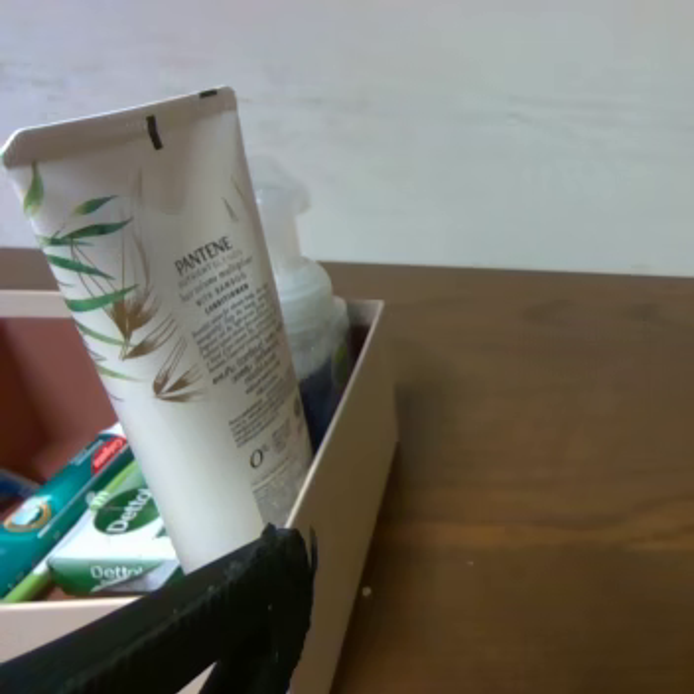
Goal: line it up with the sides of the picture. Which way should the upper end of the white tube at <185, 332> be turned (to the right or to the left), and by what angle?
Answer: turn it 17 degrees right
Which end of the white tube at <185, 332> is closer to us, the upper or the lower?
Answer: upper
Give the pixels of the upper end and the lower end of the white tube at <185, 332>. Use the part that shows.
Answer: <112, 89> and <251, 549>
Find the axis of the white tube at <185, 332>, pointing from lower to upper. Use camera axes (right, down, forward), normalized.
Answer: [-0.17, -0.92, -0.34]
